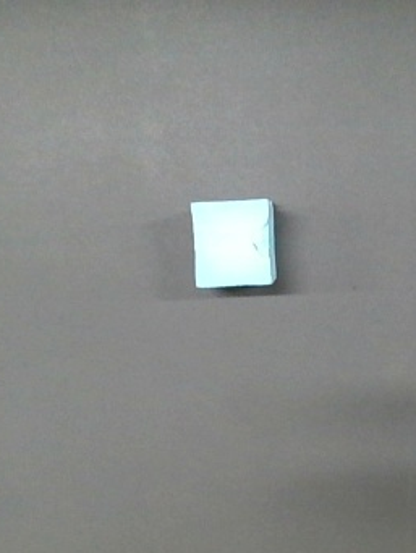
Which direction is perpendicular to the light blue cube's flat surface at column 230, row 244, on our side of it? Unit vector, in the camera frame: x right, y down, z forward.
(-0.18, 0.07, -0.98)
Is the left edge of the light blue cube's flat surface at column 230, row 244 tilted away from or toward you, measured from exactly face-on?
away from me
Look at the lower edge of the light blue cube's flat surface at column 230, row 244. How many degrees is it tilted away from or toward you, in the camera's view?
away from me by 1°
